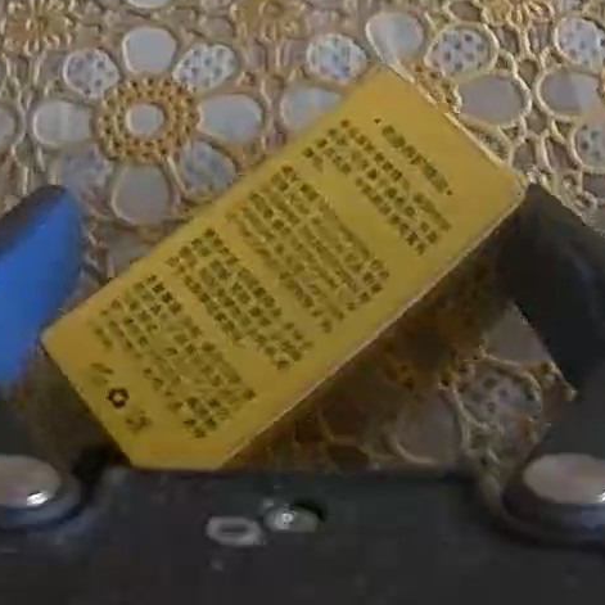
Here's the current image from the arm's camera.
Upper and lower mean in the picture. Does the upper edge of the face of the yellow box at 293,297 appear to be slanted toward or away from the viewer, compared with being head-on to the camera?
Away from the viewer.
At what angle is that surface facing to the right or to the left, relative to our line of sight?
To the left by 10°.
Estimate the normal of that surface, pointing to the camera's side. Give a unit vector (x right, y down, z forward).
x=-0.15, y=-0.21, z=-0.97
